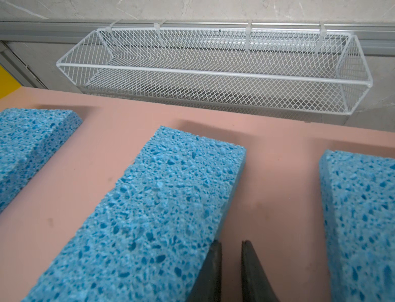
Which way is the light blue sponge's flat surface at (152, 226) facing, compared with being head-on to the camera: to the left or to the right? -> to the left
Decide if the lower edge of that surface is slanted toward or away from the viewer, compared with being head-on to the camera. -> toward the viewer
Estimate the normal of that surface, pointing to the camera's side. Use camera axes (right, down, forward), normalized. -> x=-0.19, y=-0.62, z=-0.76
